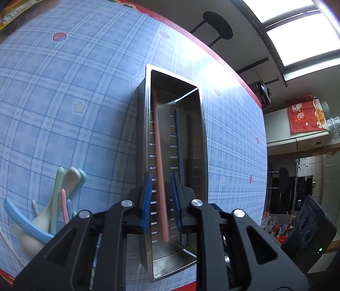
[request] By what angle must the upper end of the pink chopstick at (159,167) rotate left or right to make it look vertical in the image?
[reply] Turn it 4° right.
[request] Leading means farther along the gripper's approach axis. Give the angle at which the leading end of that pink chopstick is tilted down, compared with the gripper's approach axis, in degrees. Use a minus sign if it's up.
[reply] -66
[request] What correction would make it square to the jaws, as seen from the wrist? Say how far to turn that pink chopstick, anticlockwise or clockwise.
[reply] Turn it 5° clockwise.
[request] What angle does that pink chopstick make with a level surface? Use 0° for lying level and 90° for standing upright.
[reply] 1°.
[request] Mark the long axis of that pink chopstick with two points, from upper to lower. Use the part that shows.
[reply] (154,91) and (164,242)
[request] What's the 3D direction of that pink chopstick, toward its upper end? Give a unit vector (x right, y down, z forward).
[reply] x=-0.08, y=-0.99, z=0.14
